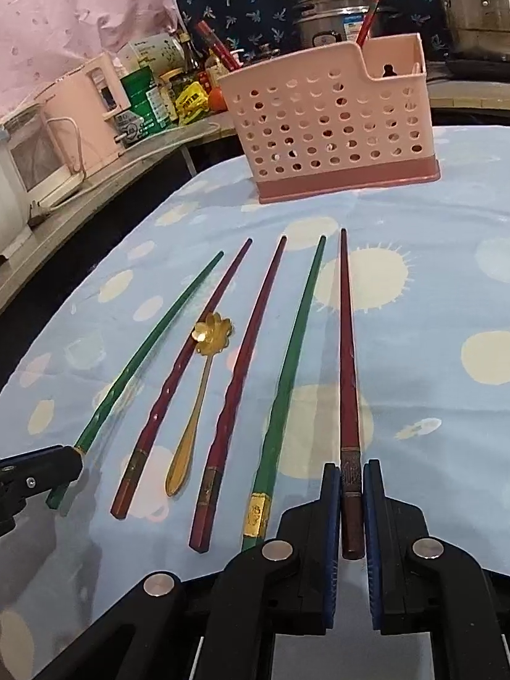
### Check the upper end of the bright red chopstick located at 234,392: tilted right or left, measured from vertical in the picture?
Right

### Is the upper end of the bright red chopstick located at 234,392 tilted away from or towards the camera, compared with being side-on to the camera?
Away from the camera

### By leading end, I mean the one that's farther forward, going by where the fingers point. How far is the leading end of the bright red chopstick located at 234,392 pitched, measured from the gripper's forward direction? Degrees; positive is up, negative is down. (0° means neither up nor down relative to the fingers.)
37

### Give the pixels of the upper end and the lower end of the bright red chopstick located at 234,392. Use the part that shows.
284,236 and 197,551

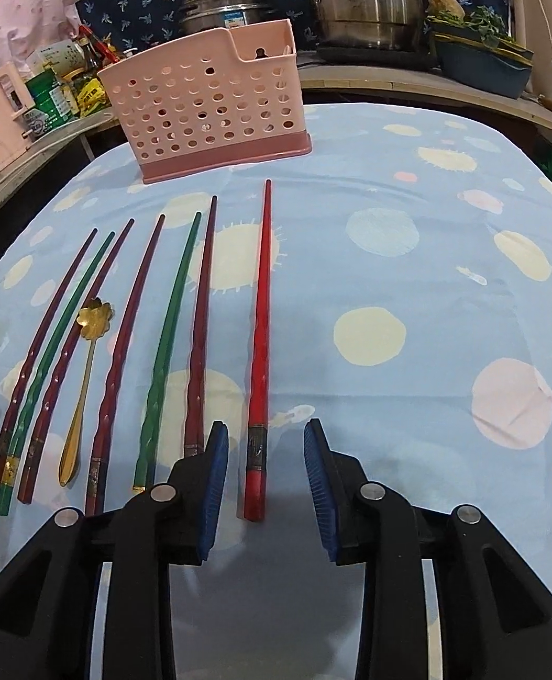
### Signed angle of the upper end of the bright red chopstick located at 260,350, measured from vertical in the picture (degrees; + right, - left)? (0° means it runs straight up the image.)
3

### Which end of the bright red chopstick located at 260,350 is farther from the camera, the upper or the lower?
The upper end

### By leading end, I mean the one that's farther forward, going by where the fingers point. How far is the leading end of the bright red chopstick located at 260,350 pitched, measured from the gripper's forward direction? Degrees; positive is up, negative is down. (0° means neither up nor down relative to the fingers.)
43

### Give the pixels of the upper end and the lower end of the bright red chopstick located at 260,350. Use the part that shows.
268,179 and 253,521

